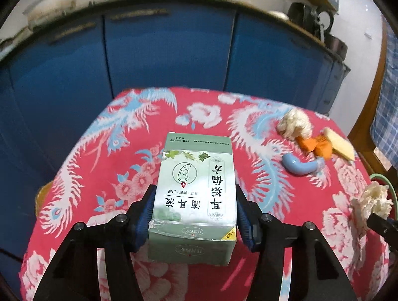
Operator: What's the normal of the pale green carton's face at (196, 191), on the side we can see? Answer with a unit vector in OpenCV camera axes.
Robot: (0.03, -0.58, -0.81)
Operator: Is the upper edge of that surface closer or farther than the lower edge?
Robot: Farther.
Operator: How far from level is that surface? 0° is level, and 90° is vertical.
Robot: 9 deg.
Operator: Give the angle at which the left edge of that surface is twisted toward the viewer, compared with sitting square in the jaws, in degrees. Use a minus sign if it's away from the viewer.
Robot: 0
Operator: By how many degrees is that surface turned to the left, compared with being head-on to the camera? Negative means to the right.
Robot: -1
